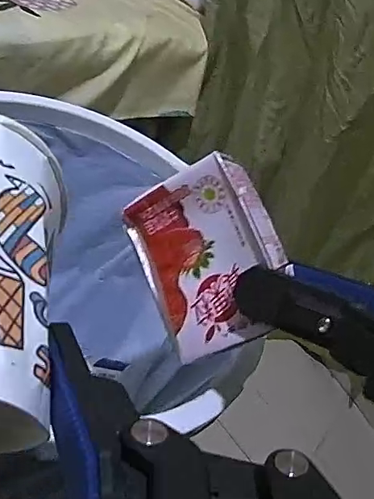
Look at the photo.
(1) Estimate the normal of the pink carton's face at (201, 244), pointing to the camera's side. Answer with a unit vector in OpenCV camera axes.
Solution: (-0.38, 0.22, -0.90)
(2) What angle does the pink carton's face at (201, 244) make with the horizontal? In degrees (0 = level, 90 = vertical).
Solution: 80°.
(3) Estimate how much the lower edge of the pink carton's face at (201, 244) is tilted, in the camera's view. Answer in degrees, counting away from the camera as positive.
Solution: 13
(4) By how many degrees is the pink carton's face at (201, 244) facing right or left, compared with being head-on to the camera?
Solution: 21° left.
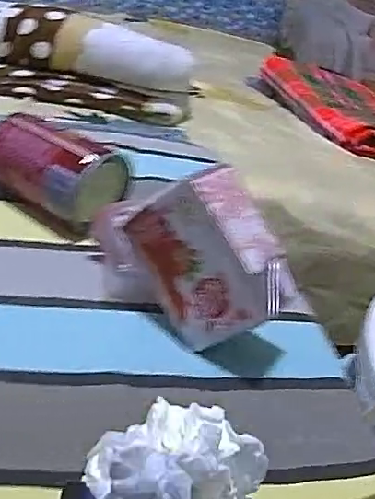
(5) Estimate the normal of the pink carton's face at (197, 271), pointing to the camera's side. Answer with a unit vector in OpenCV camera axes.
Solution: (-0.56, 0.29, -0.78)
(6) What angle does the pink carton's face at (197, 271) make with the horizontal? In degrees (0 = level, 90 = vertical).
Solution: 89°.
